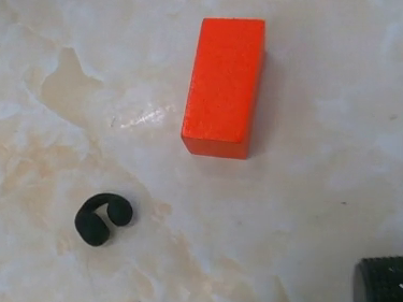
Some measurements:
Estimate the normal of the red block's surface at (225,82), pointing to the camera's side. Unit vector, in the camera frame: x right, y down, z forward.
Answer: x=-0.14, y=-0.27, z=-0.95
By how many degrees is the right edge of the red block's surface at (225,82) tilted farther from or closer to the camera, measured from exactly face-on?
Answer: Closer to the camera by 6 degrees.
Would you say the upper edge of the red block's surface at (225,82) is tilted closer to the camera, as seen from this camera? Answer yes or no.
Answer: No.
